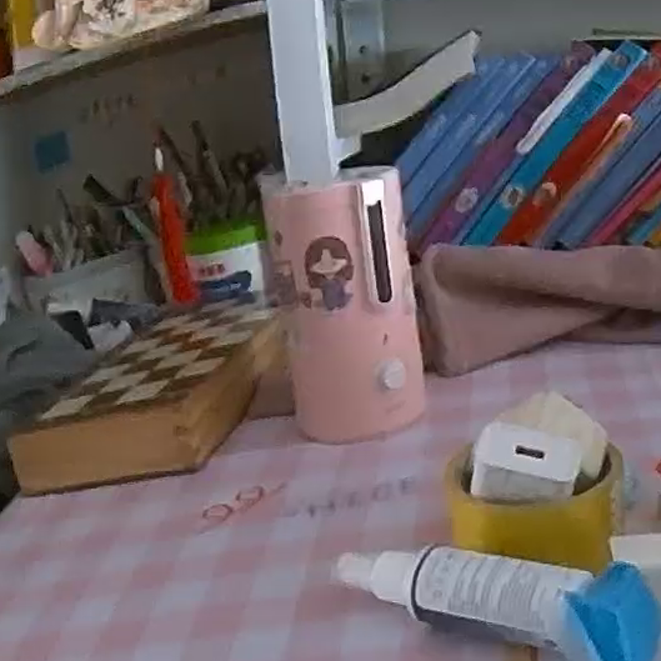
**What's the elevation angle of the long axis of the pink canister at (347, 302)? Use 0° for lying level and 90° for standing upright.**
89 deg

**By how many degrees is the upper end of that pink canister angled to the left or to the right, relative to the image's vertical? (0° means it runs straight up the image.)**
to the left by 6 deg

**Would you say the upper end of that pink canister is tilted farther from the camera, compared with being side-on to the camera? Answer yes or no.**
no

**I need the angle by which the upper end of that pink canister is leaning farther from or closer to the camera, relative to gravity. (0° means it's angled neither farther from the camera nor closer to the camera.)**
0 deg

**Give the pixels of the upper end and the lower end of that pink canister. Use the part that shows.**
(333, 164) and (364, 440)

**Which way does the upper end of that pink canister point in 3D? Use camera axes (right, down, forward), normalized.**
(-0.15, -0.95, -0.27)

